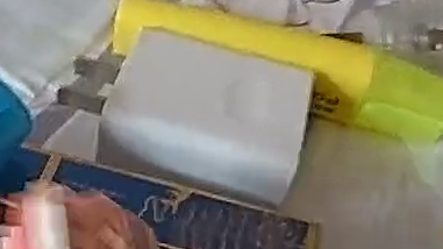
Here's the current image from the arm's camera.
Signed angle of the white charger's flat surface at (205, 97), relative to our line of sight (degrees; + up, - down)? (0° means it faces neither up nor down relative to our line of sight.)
46
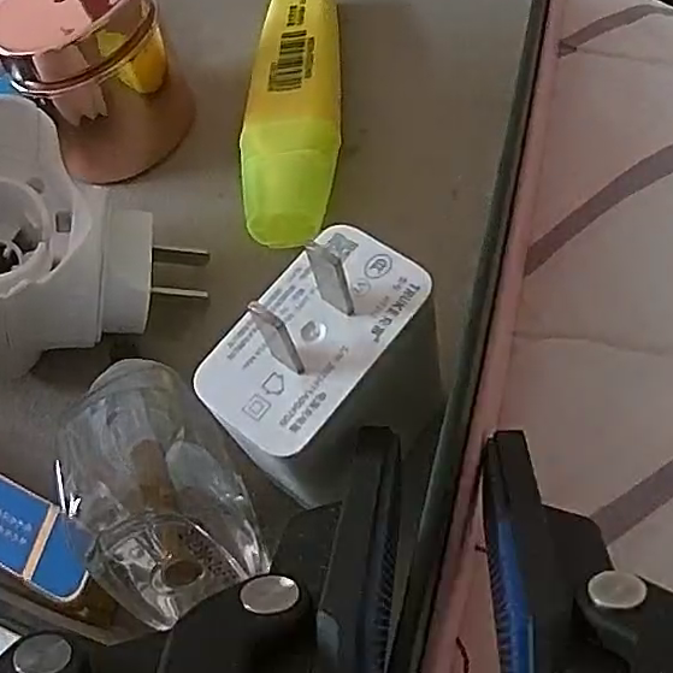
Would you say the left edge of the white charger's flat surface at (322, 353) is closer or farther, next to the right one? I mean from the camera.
Farther
